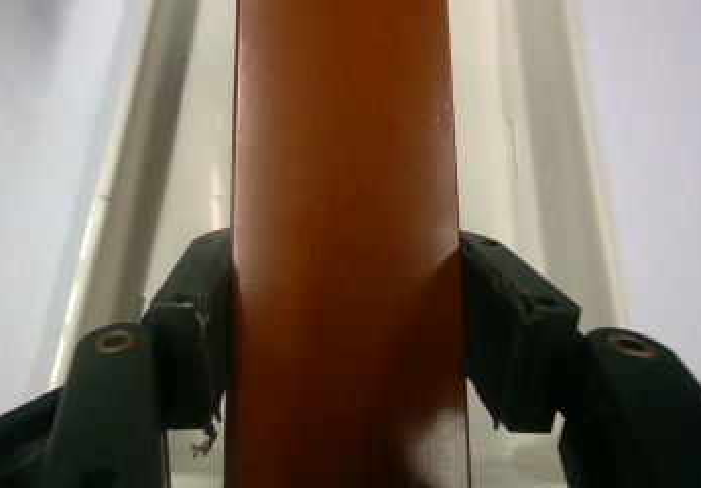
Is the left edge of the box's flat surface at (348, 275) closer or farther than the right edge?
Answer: Closer
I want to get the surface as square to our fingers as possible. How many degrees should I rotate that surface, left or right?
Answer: Turn it 2° left
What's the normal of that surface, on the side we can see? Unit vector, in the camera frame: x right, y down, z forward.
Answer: x=0.15, y=-0.10, z=-0.98
